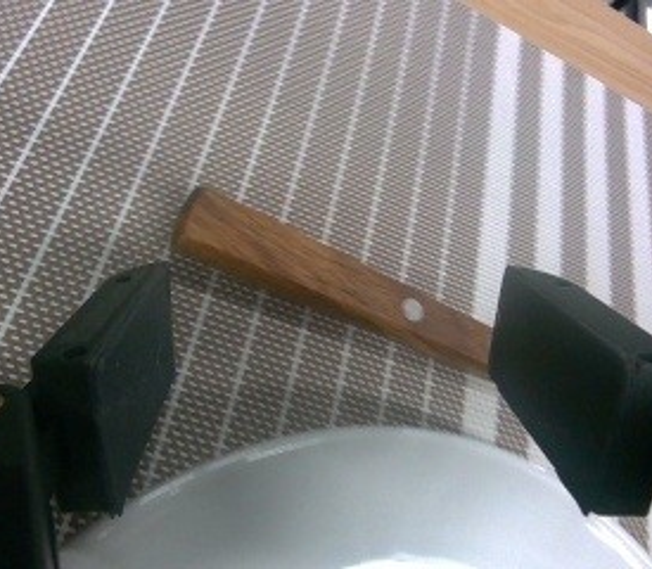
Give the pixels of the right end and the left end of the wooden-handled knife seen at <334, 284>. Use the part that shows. <495, 358> and <182, 214>
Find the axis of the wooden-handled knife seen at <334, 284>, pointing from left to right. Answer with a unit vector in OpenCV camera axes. (0.86, 0.39, 0.33)
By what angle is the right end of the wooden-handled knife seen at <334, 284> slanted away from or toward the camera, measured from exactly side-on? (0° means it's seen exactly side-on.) 23° away
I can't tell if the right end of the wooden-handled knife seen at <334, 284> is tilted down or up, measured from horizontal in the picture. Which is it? down
